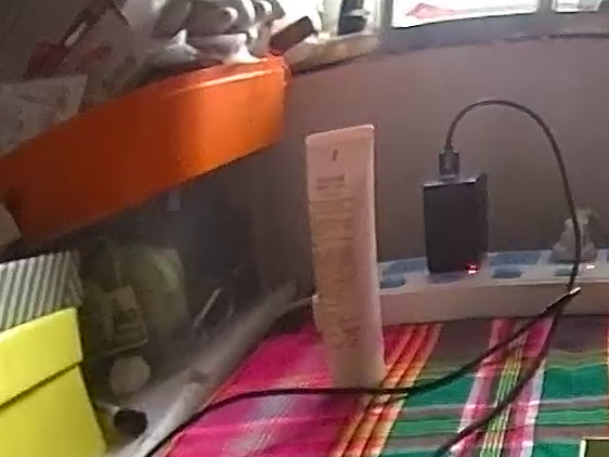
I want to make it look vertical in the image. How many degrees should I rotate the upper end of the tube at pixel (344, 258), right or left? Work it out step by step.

Ends: upper (342, 127); lower (357, 389)
Result: turn it right by 3°

